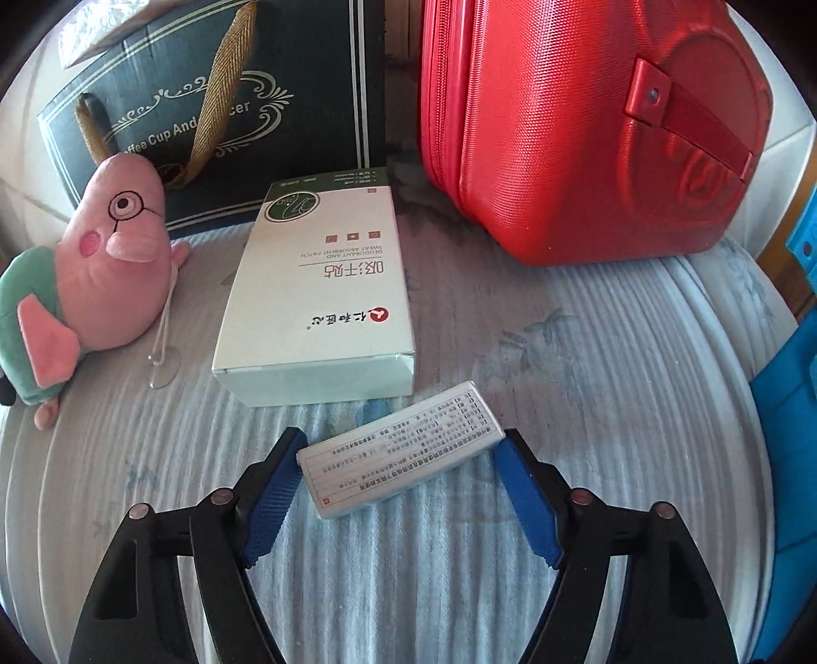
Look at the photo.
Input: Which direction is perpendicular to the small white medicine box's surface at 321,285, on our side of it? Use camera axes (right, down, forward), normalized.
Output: (0.01, -0.56, -0.83)
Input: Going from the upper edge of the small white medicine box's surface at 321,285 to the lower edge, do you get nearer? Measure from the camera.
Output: Yes.
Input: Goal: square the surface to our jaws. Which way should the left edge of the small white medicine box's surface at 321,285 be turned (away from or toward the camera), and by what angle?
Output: 0 degrees.
